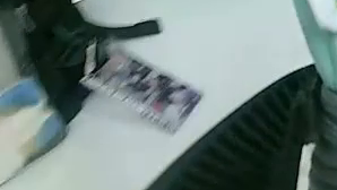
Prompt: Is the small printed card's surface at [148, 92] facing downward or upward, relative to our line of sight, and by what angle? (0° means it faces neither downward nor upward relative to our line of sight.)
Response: 28° up

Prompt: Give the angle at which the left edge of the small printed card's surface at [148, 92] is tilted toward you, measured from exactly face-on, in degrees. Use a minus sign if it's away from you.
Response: 5

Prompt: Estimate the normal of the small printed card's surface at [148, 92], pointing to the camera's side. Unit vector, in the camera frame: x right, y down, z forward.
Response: (0.11, -0.47, -0.88)

